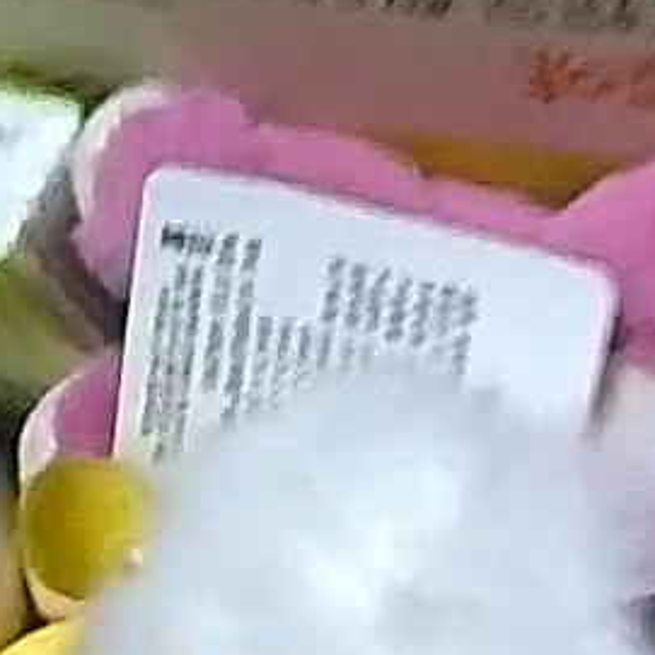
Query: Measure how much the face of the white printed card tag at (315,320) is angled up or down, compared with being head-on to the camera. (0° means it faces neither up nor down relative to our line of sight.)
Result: 6° down.
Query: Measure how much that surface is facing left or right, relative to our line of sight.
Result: 16° left.
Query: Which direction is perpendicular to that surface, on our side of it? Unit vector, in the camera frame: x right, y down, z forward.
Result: [-0.27, 0.11, -0.96]
